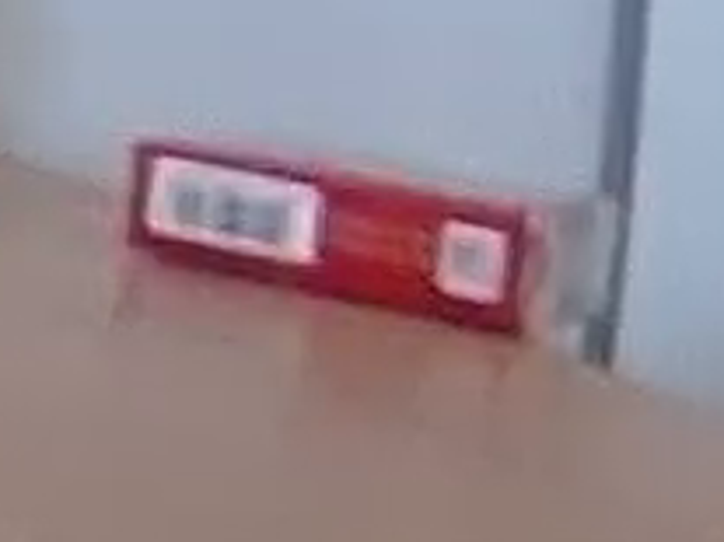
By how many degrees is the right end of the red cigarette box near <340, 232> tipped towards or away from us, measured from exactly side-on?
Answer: 23° towards
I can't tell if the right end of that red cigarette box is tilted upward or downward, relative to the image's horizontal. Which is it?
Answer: down
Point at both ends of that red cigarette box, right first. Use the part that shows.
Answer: <552, 280> and <127, 188>
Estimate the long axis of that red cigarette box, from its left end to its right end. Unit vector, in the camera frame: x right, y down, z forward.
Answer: [0.91, 0.18, -0.37]
